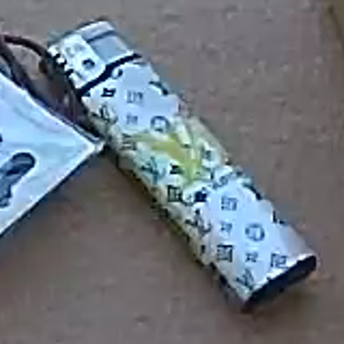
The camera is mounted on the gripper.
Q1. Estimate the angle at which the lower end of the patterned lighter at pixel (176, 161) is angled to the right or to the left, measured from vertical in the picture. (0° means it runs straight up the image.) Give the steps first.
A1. Ends: lower (283, 295); upper (66, 29)
Result: to the right by 39 deg

